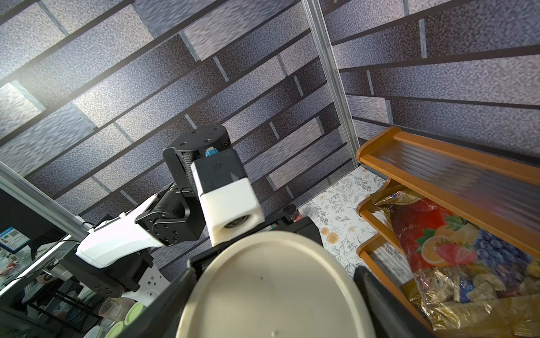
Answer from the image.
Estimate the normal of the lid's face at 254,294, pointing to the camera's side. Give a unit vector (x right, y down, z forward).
[-0.12, -0.41, -0.91]
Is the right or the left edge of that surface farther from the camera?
Left.
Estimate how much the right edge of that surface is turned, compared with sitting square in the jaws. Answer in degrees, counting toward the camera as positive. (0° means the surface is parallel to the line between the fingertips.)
6
